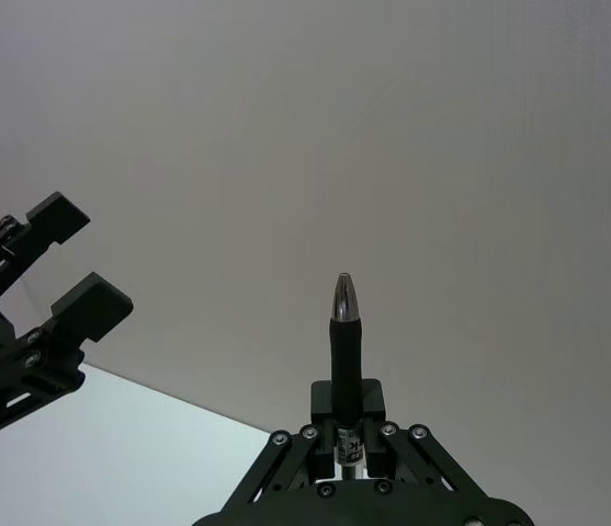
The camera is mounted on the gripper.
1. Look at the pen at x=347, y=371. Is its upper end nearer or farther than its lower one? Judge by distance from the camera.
nearer
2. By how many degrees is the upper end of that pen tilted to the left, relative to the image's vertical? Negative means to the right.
2
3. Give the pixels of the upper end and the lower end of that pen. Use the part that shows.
x=344, y=273 and x=350, y=479
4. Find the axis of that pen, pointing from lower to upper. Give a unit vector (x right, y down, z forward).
(-0.05, -0.98, -0.17)
